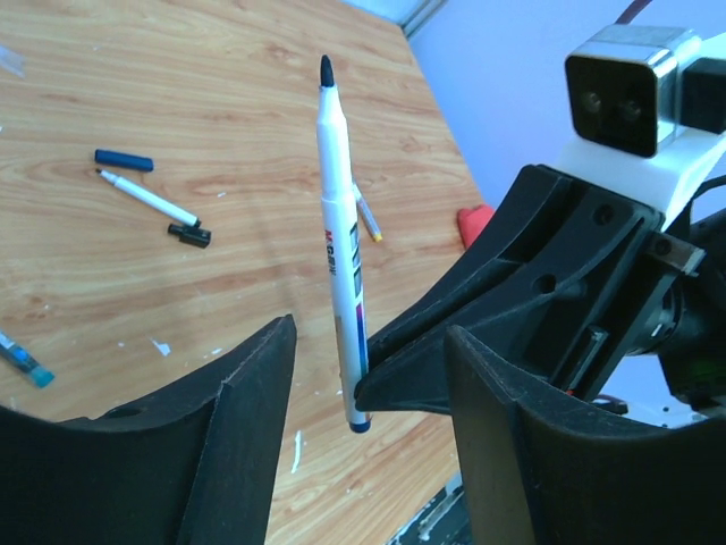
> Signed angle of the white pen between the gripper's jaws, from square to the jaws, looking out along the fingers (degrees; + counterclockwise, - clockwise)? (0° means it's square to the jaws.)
4
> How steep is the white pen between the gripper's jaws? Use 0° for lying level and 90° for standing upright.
38 degrees
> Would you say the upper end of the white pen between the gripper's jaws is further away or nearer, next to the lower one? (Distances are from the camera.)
Nearer
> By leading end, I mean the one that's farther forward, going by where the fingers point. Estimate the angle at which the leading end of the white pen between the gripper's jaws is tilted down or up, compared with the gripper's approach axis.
Up by 70 degrees
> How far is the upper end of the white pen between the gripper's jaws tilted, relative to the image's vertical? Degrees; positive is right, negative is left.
-5
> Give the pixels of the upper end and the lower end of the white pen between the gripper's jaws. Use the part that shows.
(326, 56) and (359, 432)
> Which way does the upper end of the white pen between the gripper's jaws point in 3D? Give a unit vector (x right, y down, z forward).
x=-0.05, y=-0.87, z=-0.49
